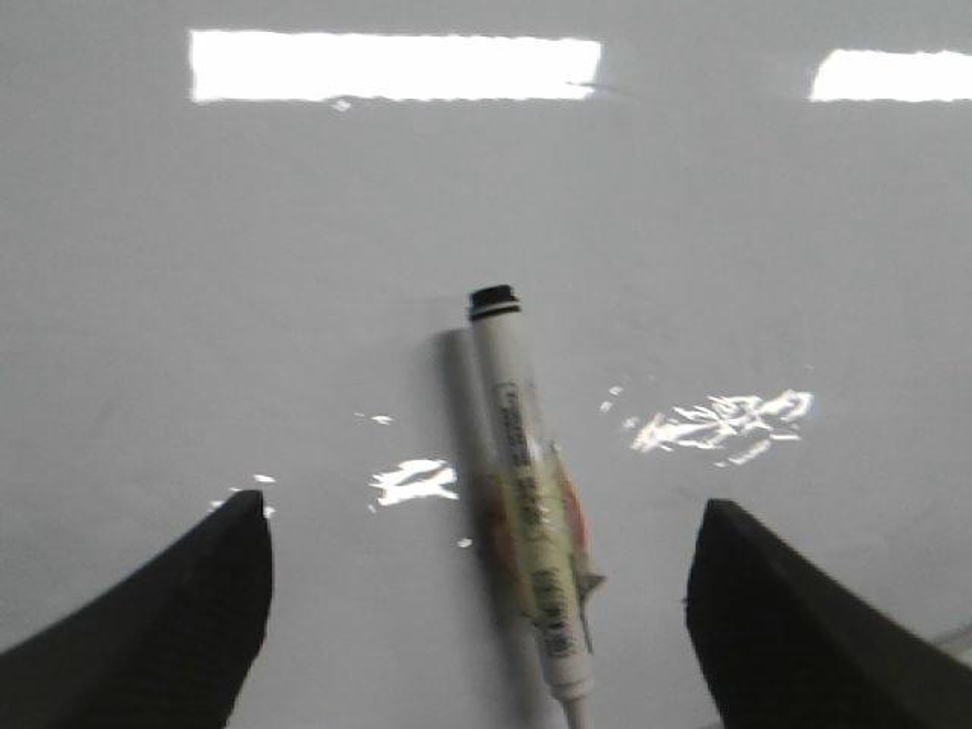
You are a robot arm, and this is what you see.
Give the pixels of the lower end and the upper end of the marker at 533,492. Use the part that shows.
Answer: 584,728 and 489,287
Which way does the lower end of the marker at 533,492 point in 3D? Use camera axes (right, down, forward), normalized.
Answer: (0.21, 0.98, -0.05)
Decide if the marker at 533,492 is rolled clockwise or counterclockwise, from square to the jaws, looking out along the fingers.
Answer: counterclockwise
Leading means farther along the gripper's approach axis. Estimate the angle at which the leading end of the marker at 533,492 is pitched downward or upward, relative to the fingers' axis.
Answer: upward by 64 deg
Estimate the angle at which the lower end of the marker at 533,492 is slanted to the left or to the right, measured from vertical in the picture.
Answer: to the right by 12 deg
